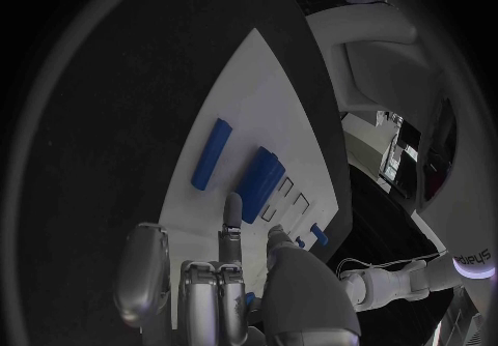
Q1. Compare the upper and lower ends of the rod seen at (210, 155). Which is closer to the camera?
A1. The upper end.

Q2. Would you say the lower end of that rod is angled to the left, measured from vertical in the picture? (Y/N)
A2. Y

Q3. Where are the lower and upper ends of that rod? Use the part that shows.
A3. (197, 188) and (225, 121)

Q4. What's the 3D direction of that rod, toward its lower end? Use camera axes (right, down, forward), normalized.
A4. [-0.54, 0.84, 0.09]

